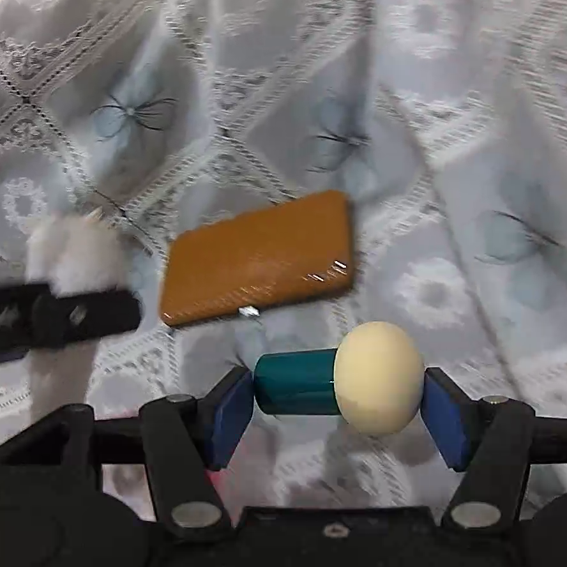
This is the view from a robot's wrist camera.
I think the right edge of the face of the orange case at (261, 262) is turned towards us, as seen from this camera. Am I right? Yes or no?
yes

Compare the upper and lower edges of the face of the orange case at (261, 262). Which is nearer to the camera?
lower

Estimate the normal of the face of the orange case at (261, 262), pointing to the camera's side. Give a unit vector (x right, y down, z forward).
(-0.45, -0.41, -0.79)

